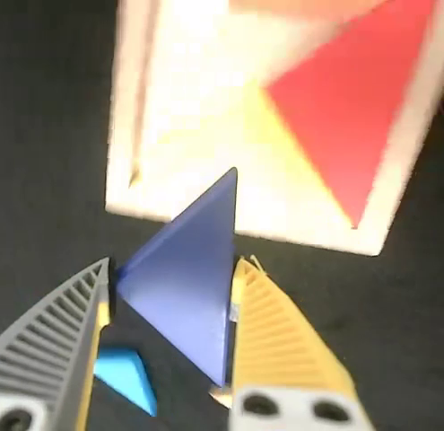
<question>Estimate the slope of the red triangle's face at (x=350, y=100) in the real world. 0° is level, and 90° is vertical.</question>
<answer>1 degree</answer>
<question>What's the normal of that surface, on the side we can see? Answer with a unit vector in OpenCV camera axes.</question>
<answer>x=-0.11, y=0.34, z=-0.94</answer>
